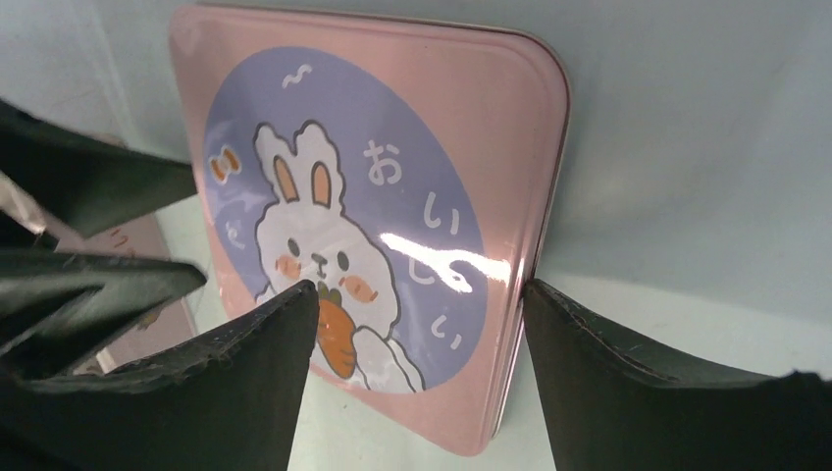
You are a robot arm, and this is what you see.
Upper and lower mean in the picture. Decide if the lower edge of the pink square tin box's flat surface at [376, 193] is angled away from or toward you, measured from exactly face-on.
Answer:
away
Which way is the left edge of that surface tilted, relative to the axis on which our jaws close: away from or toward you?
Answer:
away
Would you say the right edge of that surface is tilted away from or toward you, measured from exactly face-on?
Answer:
toward
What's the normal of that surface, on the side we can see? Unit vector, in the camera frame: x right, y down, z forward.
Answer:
(-0.51, 0.38, -0.77)
